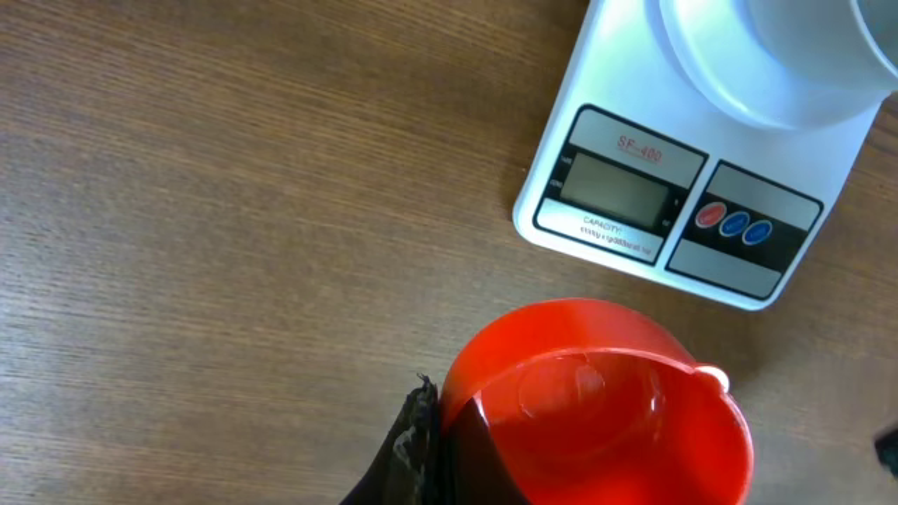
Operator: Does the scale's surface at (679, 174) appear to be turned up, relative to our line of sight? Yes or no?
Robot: No
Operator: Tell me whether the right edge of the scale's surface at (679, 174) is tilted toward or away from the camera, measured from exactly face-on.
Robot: Away
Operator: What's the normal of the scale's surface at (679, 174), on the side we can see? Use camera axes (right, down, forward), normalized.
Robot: x=0.17, y=0.32, z=-0.93
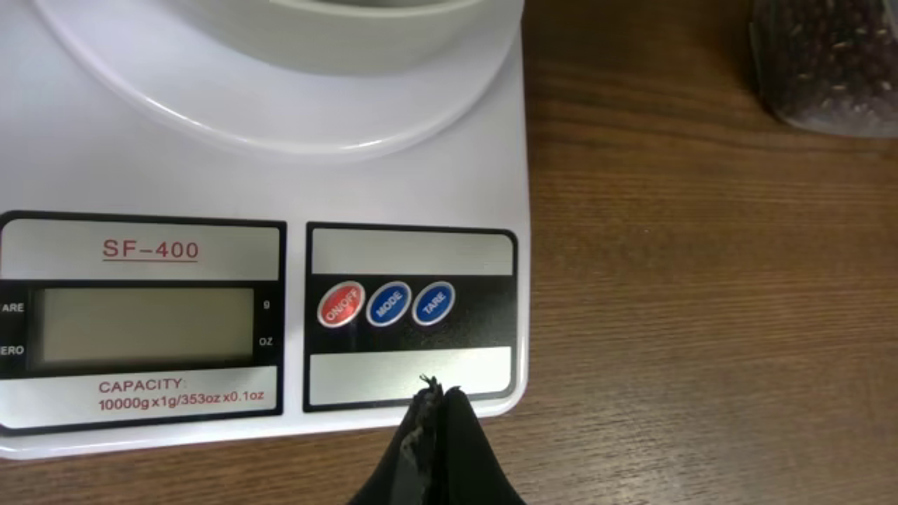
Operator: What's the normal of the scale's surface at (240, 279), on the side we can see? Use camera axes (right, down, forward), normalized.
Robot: x=0.30, y=-0.04, z=-0.95
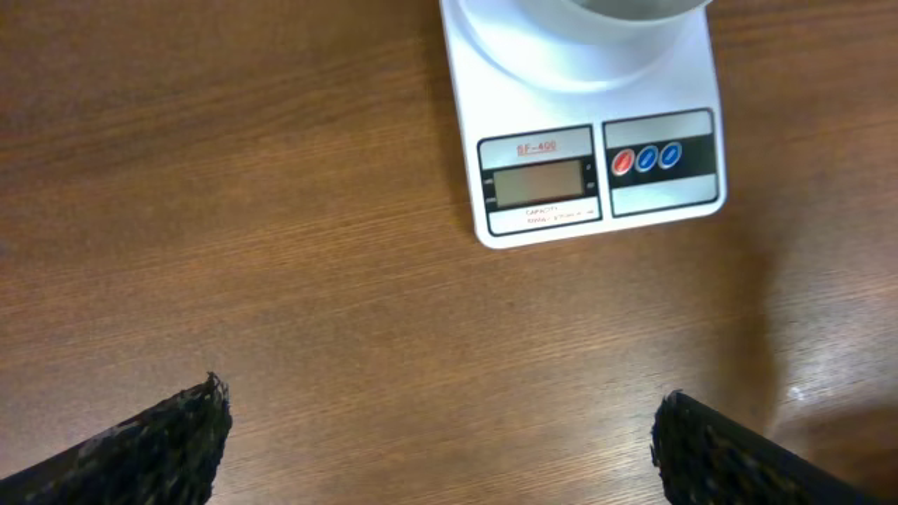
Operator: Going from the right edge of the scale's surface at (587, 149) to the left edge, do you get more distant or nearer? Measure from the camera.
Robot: Nearer
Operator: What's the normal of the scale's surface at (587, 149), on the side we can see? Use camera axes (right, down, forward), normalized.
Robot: x=0.09, y=0.08, z=-0.99
